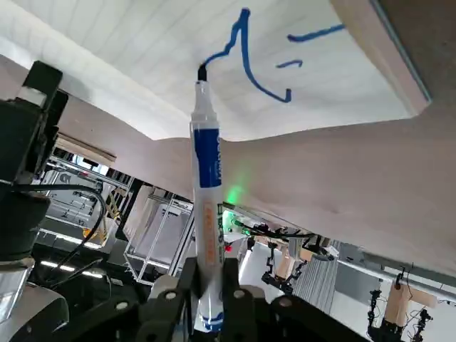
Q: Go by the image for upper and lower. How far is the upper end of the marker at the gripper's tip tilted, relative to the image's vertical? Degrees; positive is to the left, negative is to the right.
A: 3
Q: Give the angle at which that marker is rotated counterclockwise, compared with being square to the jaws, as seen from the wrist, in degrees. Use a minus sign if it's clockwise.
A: 1
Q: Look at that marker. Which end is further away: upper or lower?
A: The lower end.
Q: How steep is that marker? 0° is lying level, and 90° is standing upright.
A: 60°.
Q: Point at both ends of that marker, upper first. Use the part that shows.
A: (201, 64) and (214, 331)
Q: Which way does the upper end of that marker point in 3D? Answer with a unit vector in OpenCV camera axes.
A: [-0.03, -0.99, -0.17]
